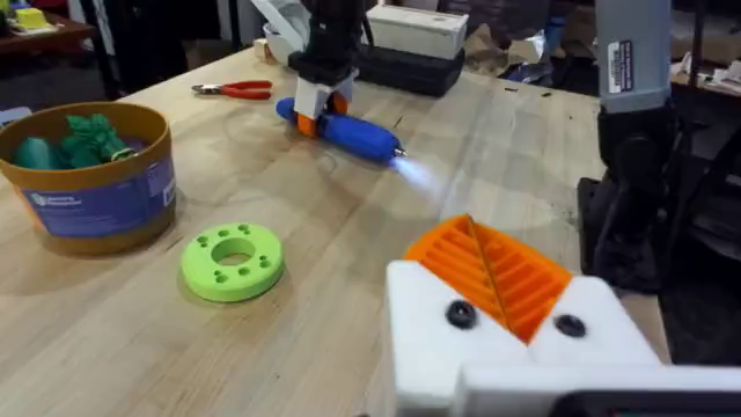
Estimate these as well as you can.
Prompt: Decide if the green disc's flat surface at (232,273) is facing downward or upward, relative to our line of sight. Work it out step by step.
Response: Normal (right, down, forward): (0.08, -0.80, -0.59)
Result: up

